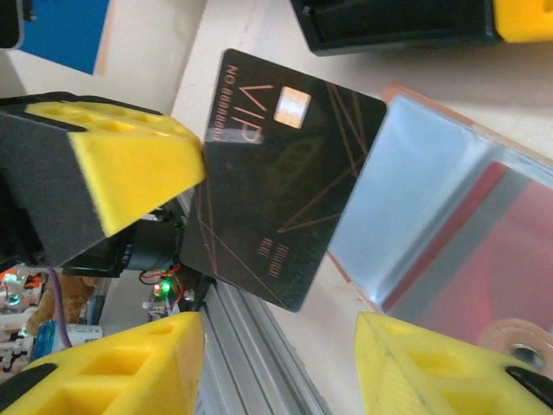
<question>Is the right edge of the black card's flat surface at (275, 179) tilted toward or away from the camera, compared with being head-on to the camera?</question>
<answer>Toward the camera.</answer>
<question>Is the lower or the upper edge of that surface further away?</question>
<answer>The lower edge.</answer>
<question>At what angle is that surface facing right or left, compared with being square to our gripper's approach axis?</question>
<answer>Left by 14°.</answer>
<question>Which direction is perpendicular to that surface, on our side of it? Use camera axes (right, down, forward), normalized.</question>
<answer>[-0.25, 0.36, -0.90]</answer>
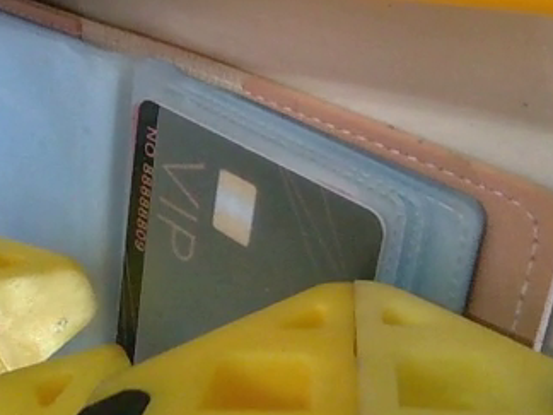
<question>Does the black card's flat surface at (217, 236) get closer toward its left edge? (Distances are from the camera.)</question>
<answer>No.</answer>
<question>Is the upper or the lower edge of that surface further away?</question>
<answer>The lower edge.</answer>
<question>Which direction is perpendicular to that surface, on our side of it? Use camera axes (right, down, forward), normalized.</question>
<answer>[-0.65, 0.23, -0.73]</answer>
